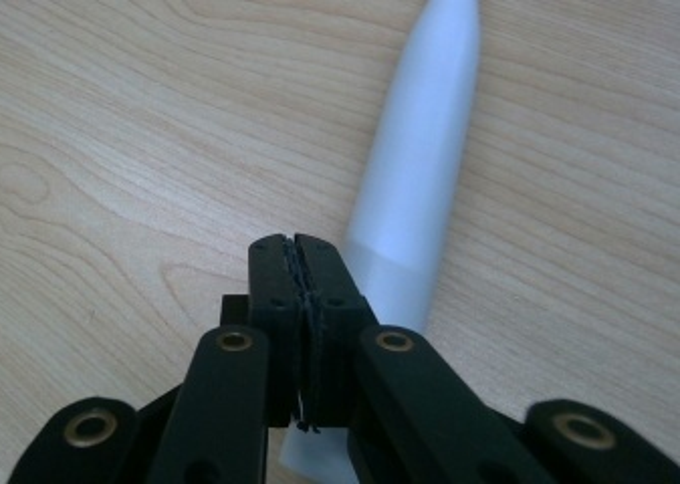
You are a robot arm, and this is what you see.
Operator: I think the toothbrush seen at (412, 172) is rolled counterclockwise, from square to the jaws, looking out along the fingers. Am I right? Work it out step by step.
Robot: Ends: upper (455, 0); lower (375, 320)
Axis, lower to upper (right, down, forward): [0.26, -0.92, 0.29]
Fingers: [-0.19, -0.30, 0.94]
Result: no
